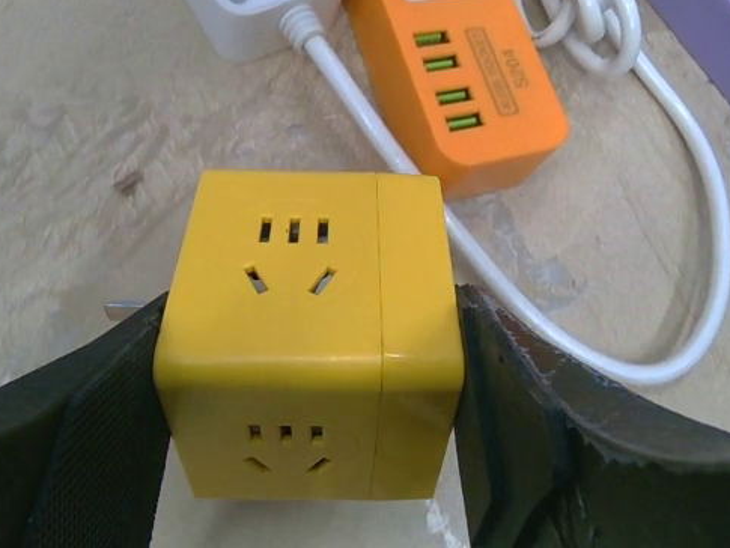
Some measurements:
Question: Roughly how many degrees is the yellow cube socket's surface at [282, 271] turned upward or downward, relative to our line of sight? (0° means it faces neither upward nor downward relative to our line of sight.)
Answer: 40 degrees up.

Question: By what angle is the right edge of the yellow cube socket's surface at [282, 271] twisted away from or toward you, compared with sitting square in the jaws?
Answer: 3 degrees away.

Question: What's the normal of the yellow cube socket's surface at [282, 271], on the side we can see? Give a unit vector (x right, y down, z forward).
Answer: (0.06, -0.64, -0.77)

